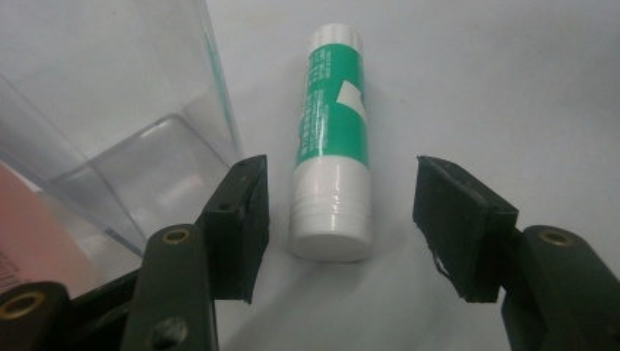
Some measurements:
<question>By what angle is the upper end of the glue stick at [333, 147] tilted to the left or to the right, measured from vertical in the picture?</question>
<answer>To the right by 2 degrees</answer>
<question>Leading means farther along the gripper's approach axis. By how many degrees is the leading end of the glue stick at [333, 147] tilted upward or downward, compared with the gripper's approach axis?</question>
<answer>Upward by 41 degrees</answer>
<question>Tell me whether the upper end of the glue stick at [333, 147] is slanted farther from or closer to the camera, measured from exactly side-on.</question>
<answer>Farther from the camera</answer>
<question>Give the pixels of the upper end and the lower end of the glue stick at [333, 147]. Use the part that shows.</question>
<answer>[337, 25] and [328, 261]</answer>
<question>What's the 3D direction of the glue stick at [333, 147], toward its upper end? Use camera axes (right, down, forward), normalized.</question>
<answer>[0.07, -0.85, 0.52]</answer>
